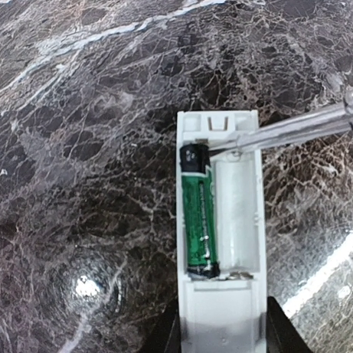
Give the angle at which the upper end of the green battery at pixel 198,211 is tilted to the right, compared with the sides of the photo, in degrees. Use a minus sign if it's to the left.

-4

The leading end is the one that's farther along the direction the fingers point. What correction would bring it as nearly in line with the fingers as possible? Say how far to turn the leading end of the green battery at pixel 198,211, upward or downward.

turn it down by 49 degrees

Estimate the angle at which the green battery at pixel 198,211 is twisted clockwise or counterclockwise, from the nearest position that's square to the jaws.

CCW by 5 degrees

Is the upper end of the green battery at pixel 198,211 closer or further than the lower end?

further

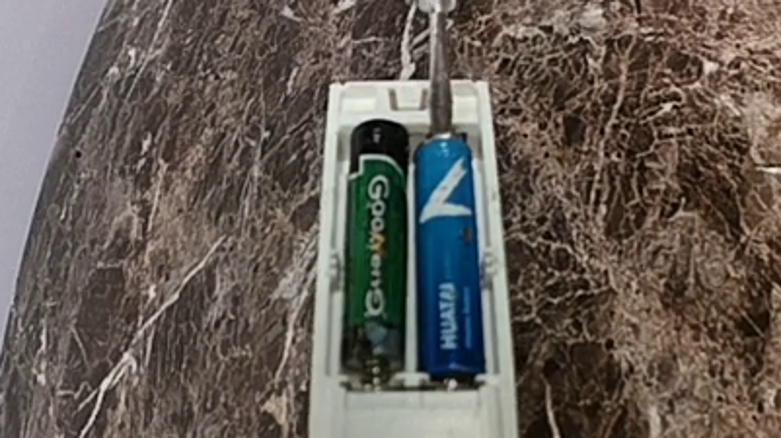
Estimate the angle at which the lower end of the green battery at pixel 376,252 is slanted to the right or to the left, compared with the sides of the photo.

left by 1 degree

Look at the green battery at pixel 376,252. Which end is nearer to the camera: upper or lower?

lower

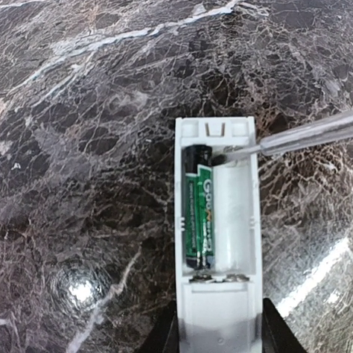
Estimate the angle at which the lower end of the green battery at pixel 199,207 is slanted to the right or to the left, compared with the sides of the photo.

right by 1 degree

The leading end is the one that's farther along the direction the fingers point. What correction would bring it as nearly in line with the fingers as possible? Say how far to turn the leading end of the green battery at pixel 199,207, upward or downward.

turn it down by 56 degrees

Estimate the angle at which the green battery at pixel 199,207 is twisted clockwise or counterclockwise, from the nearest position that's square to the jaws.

0 degrees

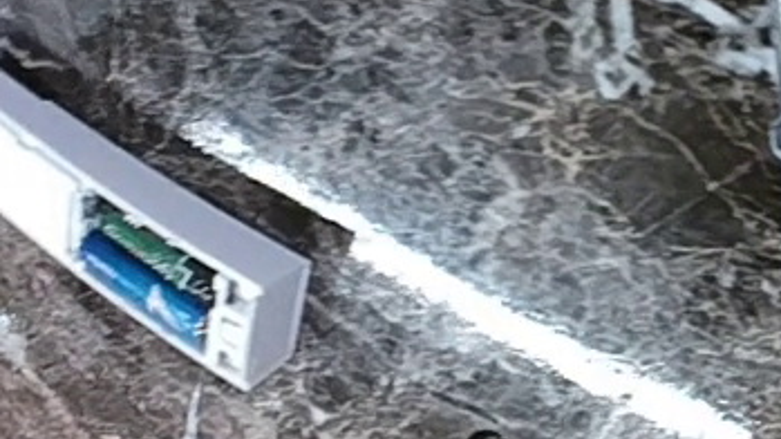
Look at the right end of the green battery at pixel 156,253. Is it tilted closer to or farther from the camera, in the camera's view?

closer

